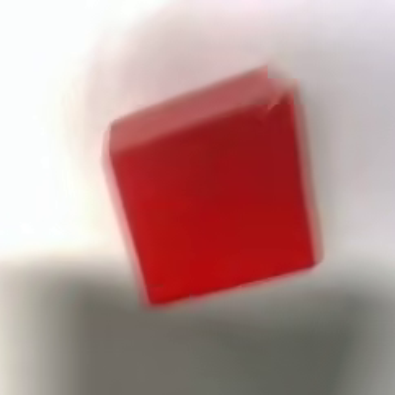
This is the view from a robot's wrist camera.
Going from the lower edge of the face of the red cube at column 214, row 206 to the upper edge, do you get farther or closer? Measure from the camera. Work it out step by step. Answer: Normal (right, down, forward): x=0.06, y=0.27, z=-0.96
Result: closer
